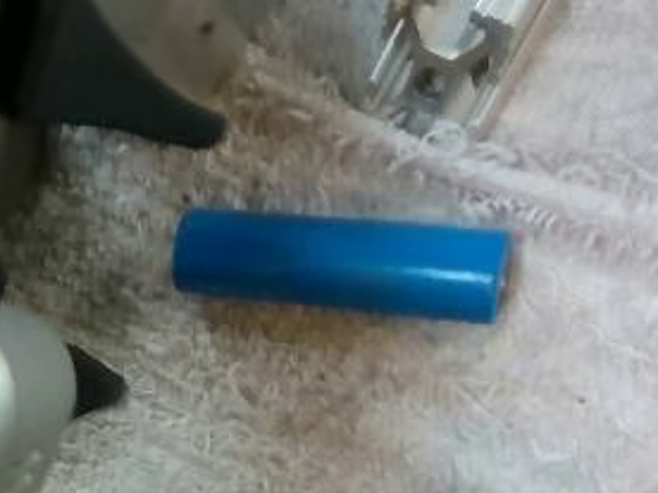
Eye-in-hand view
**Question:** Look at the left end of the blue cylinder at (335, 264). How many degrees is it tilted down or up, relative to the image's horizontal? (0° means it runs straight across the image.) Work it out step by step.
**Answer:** Ends: left (175, 247); right (505, 283)
Result: 6° up

